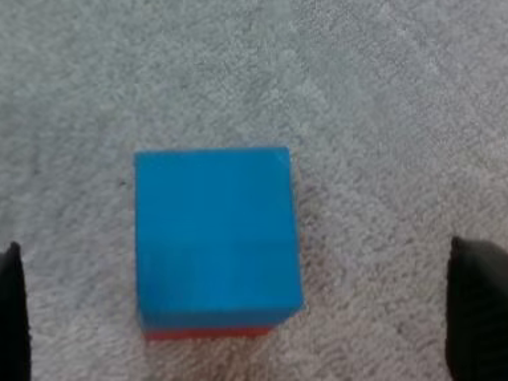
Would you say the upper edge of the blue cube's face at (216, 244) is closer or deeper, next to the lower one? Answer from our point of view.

deeper

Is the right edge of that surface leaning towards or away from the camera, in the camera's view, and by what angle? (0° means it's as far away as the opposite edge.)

5 deg away from the camera

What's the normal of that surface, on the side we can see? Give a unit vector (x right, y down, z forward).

x=0.12, y=-0.30, z=-0.95

